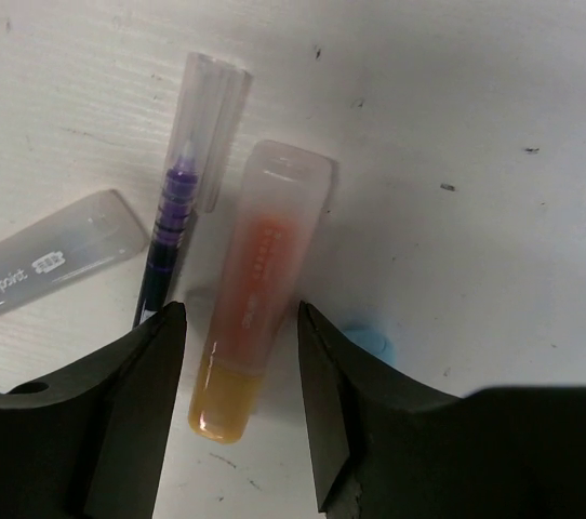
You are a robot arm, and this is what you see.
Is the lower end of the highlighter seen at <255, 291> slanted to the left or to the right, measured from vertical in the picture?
to the left
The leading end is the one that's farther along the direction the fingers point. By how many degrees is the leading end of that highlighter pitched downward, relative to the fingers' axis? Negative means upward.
-66
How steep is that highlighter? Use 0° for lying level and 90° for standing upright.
8°
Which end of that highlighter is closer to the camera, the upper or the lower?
the upper end
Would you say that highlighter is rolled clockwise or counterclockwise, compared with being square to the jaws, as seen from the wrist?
clockwise
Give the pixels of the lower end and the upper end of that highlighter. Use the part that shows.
<211, 440> and <297, 148>
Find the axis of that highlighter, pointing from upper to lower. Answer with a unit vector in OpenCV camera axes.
x=-0.28, y=0.87, z=0.40
